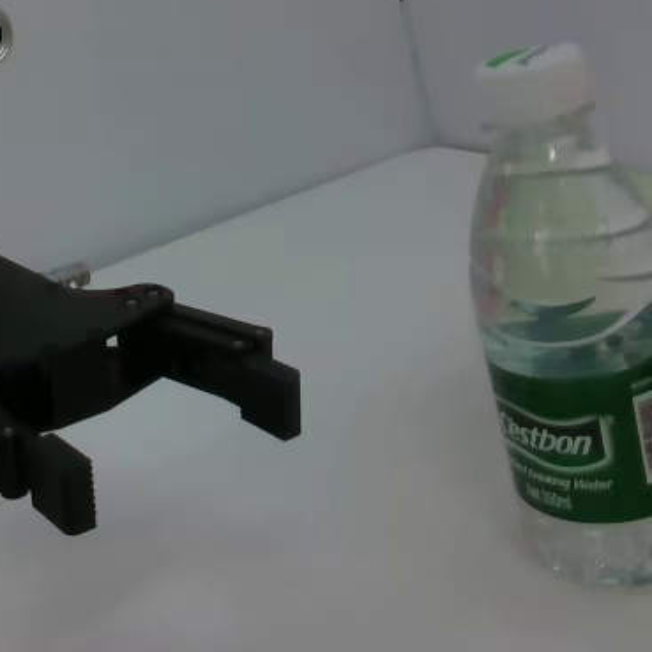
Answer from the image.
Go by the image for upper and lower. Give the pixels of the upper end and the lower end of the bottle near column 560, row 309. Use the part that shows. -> column 532, row 47 and column 591, row 585
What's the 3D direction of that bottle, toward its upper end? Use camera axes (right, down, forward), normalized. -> [-0.12, -0.96, -0.25]
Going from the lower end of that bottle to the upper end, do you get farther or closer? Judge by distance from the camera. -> Closer
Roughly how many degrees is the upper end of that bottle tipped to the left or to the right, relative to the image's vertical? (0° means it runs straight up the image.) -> 6 deg left
